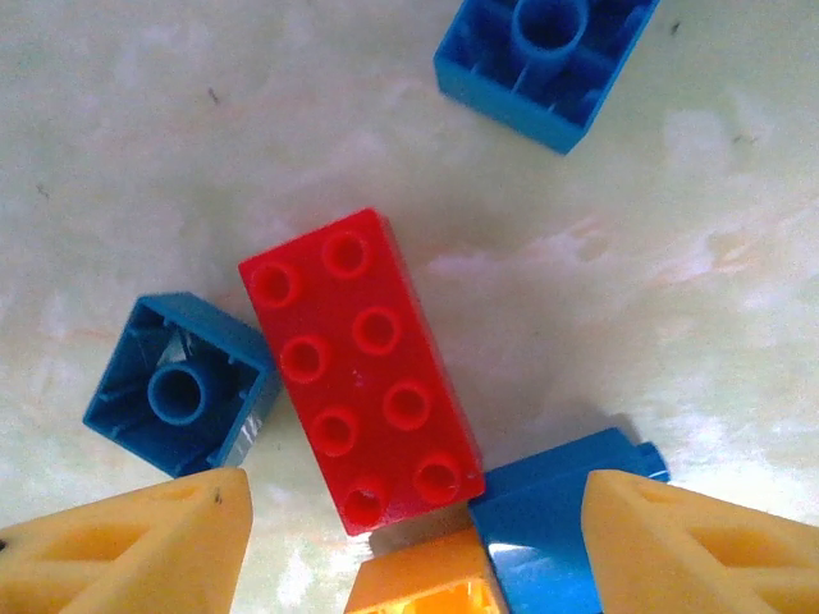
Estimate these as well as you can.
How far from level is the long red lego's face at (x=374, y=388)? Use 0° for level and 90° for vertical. 4°
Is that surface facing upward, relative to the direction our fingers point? yes
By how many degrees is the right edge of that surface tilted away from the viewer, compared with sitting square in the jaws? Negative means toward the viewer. -2
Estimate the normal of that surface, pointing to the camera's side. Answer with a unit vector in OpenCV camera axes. (-0.05, 0.07, -1.00)
